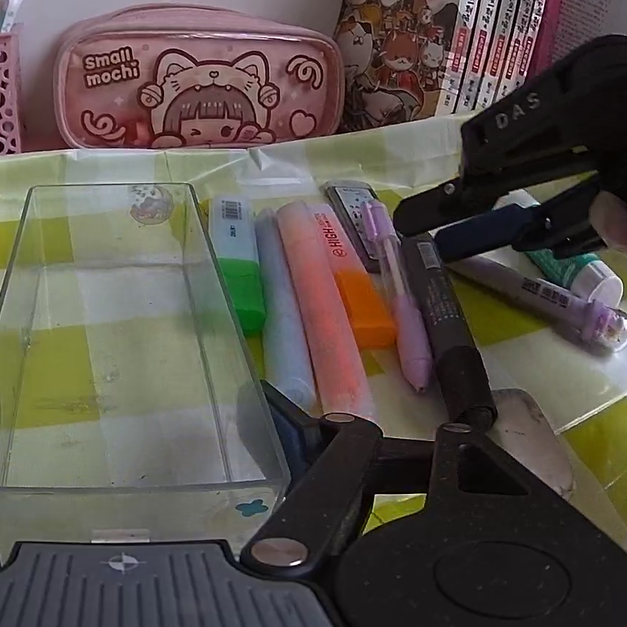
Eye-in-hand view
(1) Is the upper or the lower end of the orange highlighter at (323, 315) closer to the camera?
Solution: The lower end
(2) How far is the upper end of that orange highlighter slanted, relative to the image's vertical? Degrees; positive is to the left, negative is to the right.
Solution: 16
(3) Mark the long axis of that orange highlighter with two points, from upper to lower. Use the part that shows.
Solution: (289, 203) and (352, 428)
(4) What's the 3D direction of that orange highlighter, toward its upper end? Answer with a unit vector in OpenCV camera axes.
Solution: (-0.18, -0.65, 0.74)
